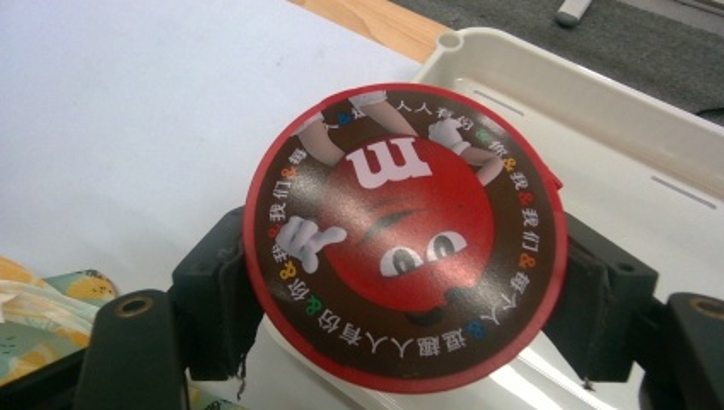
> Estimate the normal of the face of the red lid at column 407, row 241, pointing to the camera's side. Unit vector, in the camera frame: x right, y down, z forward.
(-0.01, -0.31, -0.95)
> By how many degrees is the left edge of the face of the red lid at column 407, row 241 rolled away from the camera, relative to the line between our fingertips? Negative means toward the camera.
1
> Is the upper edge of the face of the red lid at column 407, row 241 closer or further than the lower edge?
Further
